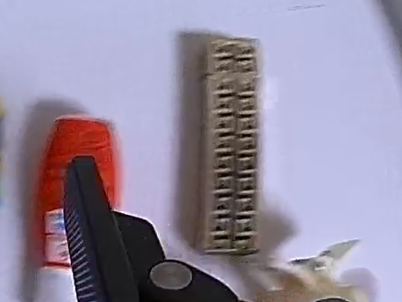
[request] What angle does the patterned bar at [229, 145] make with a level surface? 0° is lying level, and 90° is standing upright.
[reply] 1°
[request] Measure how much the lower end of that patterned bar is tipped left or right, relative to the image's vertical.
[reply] Left by 2°
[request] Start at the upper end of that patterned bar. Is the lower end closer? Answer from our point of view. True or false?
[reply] True
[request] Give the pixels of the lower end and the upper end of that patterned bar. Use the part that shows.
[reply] [222, 255] and [230, 34]
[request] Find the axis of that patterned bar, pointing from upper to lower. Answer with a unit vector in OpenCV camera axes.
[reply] [-0.03, 0.97, -0.22]
